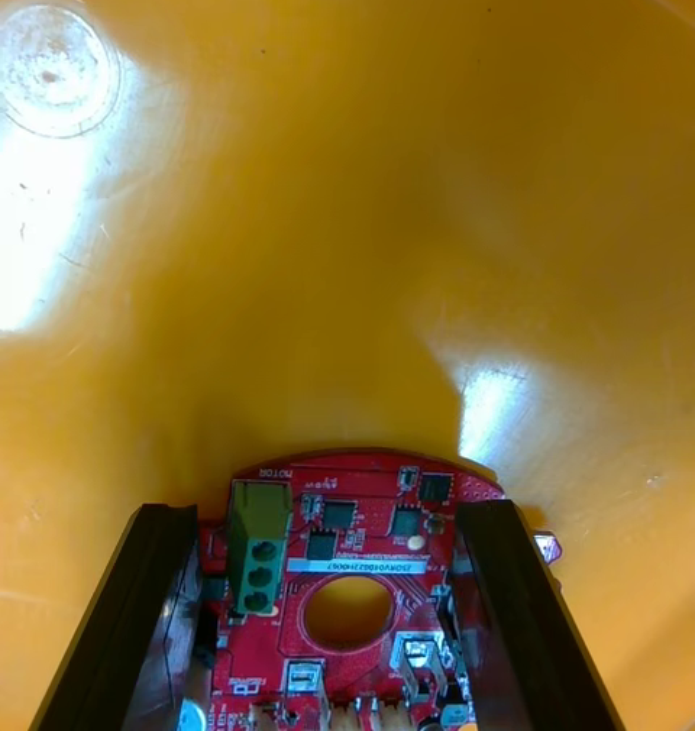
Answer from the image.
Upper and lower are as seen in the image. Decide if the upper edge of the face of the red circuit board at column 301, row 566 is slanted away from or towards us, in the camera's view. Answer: towards
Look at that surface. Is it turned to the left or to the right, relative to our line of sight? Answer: right
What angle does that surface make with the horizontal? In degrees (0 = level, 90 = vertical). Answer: 9 degrees
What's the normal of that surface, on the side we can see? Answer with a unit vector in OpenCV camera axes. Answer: x=0.18, y=0.42, z=-0.89
